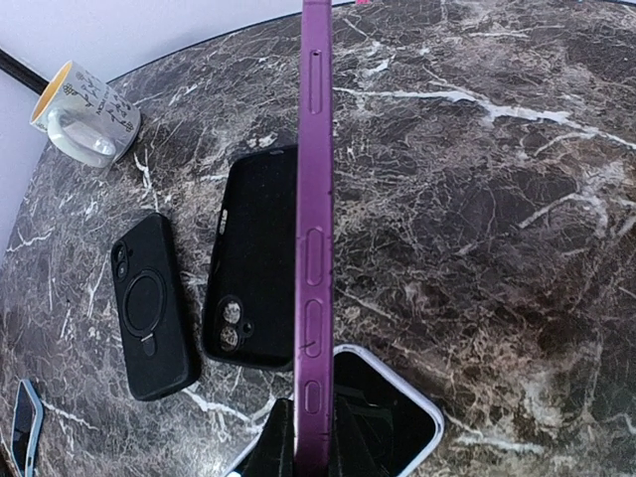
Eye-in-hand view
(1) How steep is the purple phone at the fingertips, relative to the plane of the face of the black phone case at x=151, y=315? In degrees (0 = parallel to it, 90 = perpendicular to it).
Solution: 10 degrees.
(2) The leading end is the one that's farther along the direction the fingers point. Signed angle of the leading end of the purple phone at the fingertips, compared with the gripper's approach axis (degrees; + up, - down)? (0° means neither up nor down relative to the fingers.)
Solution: 56
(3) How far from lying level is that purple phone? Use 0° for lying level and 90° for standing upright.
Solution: 11 degrees.
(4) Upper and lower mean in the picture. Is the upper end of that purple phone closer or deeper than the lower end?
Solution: Deeper.
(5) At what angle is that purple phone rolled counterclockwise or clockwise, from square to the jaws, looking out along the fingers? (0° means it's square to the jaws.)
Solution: 1 degree clockwise.
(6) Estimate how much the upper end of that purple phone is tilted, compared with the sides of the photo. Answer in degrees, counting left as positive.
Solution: 0
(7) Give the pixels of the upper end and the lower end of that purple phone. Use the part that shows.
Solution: x=315, y=0 and x=312, y=476
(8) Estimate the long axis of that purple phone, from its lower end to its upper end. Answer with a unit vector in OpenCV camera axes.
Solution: x=0.01, y=-0.99, z=0.15
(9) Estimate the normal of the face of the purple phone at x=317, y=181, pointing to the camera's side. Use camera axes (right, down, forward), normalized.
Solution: x=-0.01, y=-0.16, z=-0.99
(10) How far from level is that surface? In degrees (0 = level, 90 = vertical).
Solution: 25 degrees.
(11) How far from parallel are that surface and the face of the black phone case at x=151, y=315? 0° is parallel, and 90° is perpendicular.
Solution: 24 degrees.
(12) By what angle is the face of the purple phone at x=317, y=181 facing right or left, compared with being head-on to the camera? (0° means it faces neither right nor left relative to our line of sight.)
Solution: 1 degree left.
